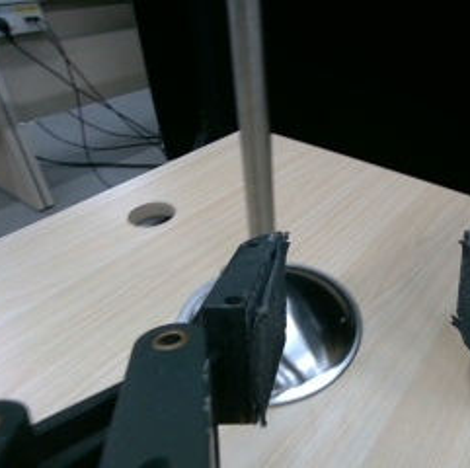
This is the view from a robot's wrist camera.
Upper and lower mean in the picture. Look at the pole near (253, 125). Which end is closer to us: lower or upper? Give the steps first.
Ends: upper (243, 0); lower (263, 234)
Axis, lower to upper (right, down, forward): (-0.11, -0.81, -0.58)
Result: upper

